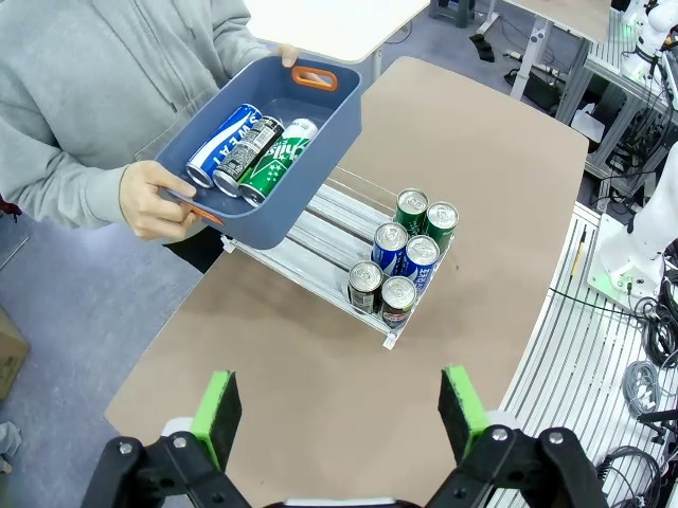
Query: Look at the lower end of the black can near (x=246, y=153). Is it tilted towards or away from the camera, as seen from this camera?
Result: Towards the camera.
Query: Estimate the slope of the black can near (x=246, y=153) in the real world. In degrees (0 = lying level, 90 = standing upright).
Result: 4°.
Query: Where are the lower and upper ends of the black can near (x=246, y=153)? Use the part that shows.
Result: (x=217, y=187) and (x=277, y=120)
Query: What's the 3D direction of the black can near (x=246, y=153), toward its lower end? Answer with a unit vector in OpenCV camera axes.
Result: x=-0.54, y=0.79, z=-0.30
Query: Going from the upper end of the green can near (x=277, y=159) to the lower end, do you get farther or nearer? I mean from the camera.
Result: Nearer.
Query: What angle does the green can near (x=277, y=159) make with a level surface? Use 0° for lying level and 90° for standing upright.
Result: 5°.
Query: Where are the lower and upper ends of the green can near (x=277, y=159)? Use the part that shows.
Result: (x=244, y=199) and (x=310, y=121)
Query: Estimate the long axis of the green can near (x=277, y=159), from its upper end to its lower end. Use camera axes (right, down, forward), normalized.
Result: x=-0.54, y=0.79, z=-0.28
